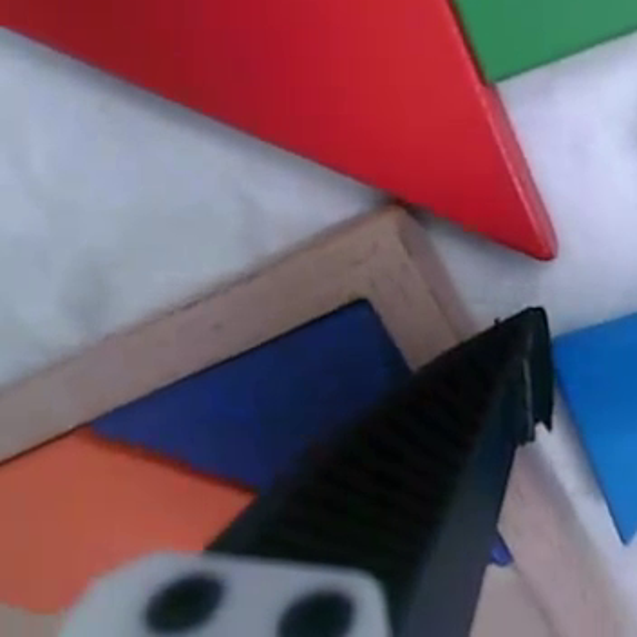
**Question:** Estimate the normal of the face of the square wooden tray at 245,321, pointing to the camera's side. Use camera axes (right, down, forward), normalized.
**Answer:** x=-0.33, y=0.48, z=-0.81

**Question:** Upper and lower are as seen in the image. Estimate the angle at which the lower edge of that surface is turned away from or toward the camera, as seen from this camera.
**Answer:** Away from the camera by 31°.

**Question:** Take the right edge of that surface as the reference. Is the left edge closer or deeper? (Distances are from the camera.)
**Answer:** Deeper.

